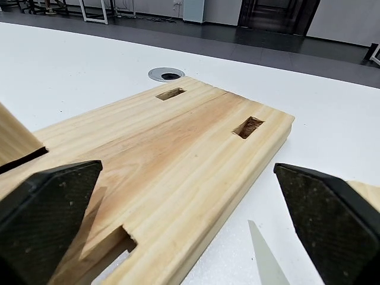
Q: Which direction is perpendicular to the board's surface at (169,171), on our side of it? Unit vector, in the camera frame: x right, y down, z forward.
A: [0.07, -0.76, -0.65]
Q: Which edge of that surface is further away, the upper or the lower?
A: upper
